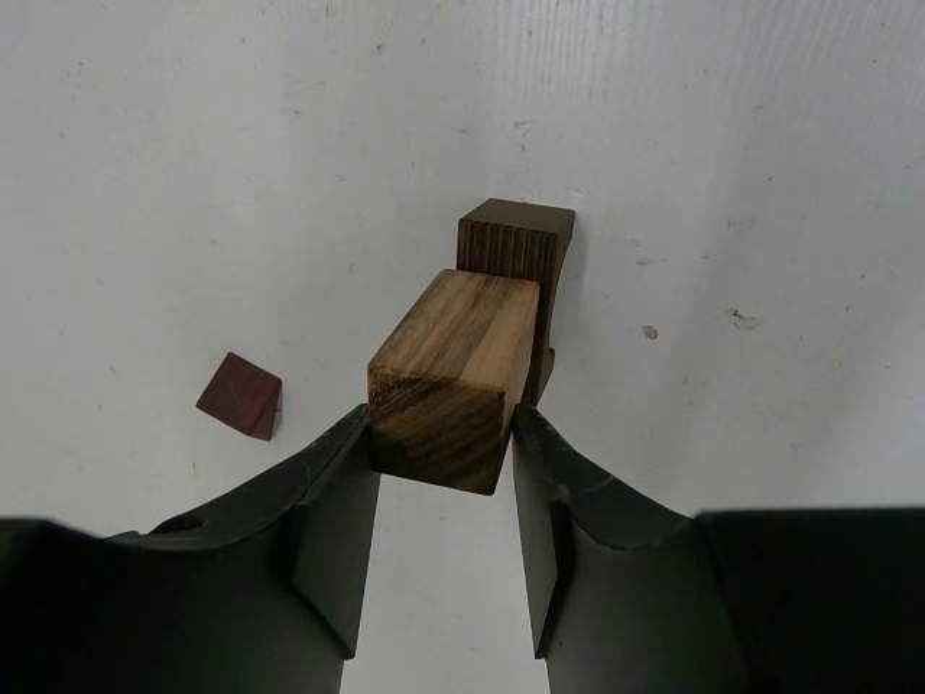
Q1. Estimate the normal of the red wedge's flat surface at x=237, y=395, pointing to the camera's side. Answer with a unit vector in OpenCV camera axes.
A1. (-0.06, -0.20, -0.98)

